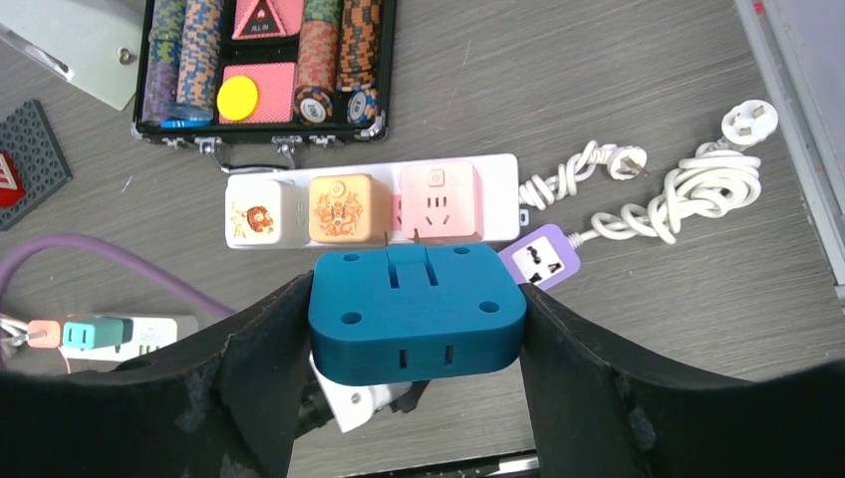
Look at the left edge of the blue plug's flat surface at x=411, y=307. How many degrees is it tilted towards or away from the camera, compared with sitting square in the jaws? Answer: 1° towards
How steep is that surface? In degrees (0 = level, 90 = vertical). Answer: 58°
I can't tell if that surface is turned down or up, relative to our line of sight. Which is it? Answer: up
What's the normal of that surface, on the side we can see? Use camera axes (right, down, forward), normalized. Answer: x=0.01, y=-0.88, z=-0.48
